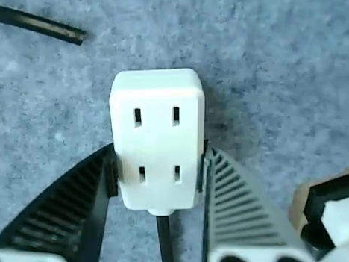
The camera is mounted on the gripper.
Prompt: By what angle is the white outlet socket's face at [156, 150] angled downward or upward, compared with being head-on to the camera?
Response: 34° downward

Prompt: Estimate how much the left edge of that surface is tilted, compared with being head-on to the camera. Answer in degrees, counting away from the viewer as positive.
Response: 5

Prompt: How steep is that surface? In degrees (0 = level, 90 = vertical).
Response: 4°

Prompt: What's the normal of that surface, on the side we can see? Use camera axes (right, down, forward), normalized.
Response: x=-0.02, y=0.52, z=-0.86

